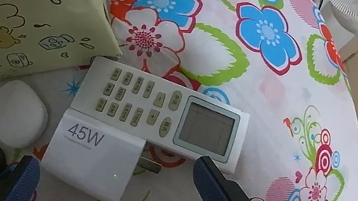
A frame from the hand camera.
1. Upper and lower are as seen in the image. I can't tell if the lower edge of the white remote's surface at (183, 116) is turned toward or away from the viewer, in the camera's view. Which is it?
toward the viewer
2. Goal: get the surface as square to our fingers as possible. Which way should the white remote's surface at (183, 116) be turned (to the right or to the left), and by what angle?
turn it 8° to the right
